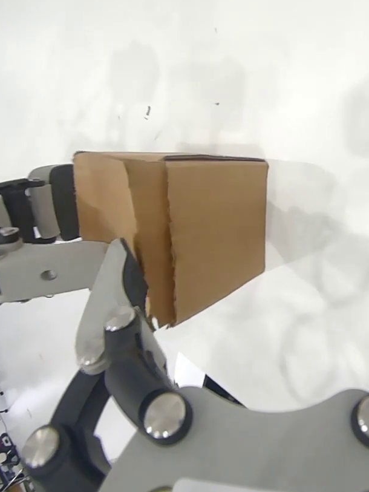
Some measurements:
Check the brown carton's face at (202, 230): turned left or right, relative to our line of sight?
Right

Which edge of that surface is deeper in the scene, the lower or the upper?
Lower

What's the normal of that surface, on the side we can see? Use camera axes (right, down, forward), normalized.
[0.66, 0.23, -0.71]

